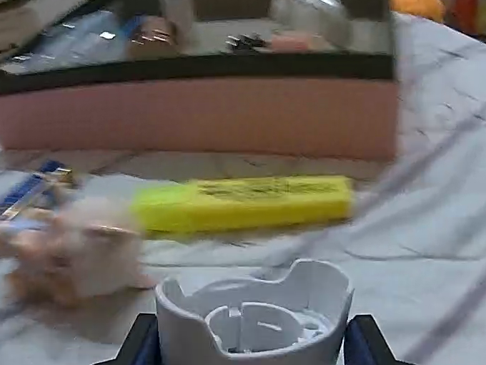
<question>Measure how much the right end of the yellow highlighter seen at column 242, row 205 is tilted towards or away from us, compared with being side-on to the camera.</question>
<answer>towards by 9 degrees</answer>
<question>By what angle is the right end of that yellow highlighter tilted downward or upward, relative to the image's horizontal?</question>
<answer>up by 3 degrees</answer>
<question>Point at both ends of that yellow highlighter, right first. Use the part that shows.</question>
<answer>column 352, row 198 and column 131, row 211</answer>
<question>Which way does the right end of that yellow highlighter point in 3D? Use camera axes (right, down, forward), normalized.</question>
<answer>(0.99, -0.07, -0.15)</answer>
